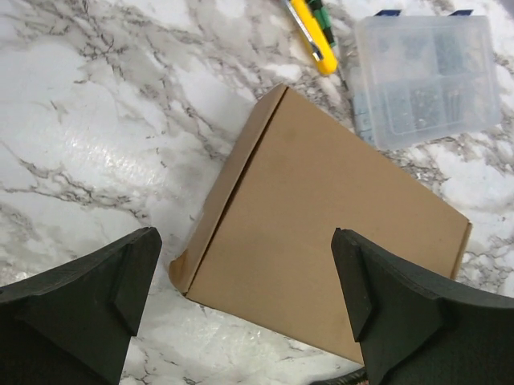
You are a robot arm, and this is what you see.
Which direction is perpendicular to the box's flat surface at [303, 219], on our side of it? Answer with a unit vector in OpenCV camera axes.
(0.38, -0.02, -0.93)
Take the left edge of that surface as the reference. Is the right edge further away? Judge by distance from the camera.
yes
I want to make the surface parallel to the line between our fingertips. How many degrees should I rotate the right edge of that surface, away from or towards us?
turn it 23° towards us
